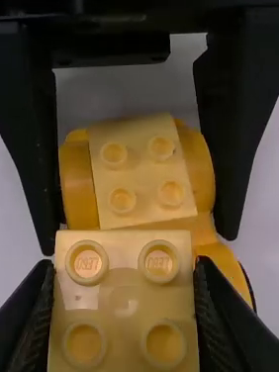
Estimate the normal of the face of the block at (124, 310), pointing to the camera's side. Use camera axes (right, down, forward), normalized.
(0.03, -0.25, -0.97)
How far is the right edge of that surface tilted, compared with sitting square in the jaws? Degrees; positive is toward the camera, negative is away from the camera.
0
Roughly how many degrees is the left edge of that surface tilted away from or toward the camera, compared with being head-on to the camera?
0 deg
